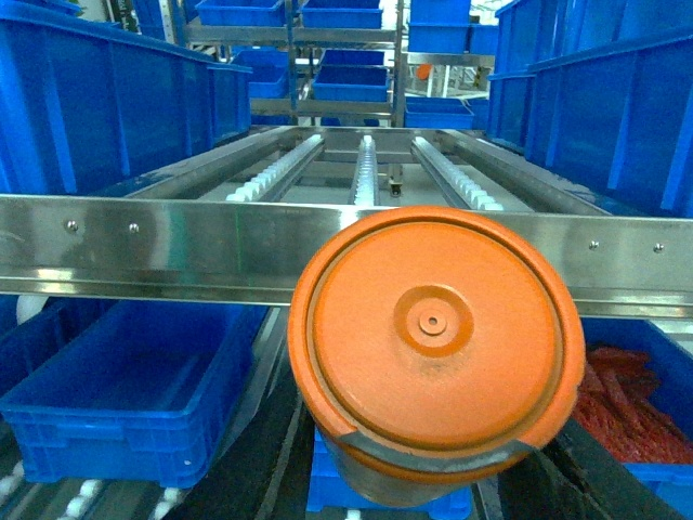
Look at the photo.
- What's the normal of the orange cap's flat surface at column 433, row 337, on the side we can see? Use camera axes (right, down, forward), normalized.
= (-0.03, -0.26, -0.96)
